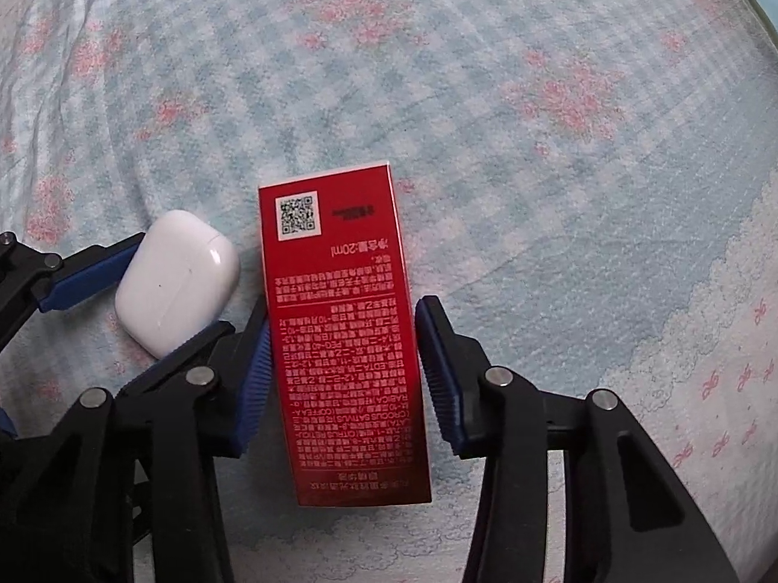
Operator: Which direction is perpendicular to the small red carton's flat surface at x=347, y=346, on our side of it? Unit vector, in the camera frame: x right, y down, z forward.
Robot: x=-0.09, y=0.00, z=-1.00
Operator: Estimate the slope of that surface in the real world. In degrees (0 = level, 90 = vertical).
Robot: 6 deg
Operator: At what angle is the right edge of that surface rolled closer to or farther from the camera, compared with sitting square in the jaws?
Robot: 12 deg closer to the camera
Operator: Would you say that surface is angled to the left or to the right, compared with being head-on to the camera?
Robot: To the left
